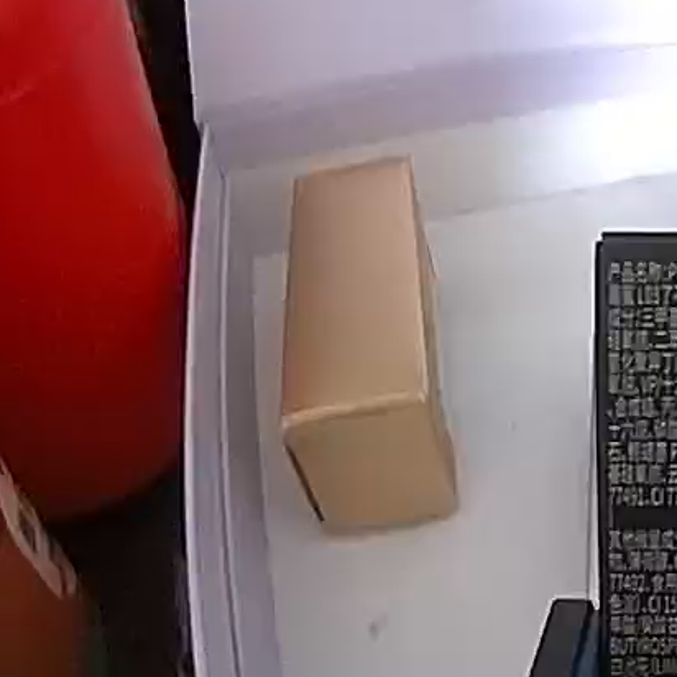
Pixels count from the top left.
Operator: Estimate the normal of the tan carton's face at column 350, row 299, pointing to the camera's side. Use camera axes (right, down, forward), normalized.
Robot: (-0.20, -0.71, -0.68)
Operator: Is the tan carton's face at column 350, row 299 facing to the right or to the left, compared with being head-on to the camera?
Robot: to the left
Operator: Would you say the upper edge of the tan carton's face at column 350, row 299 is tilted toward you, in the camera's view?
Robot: no
